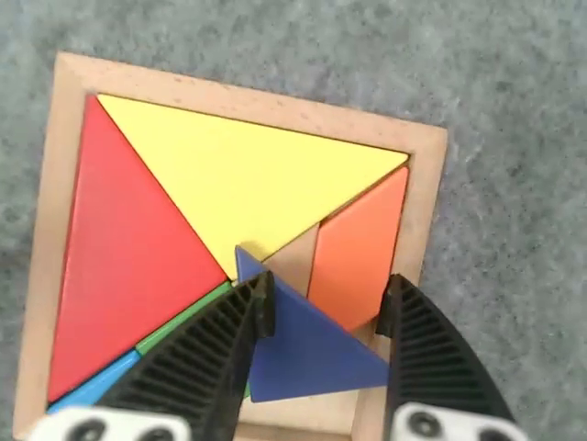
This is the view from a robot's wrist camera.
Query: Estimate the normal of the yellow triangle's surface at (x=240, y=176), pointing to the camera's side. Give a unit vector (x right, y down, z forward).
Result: (0.08, 0.07, -0.99)
